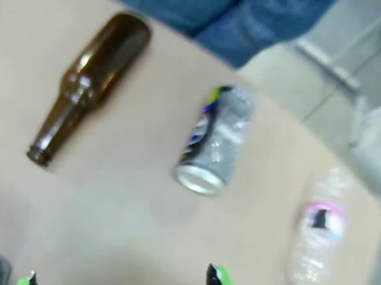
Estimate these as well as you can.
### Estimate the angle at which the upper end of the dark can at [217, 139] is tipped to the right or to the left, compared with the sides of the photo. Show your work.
Ends: upper [235, 86]; lower [197, 192]
Result: 20 deg to the right.

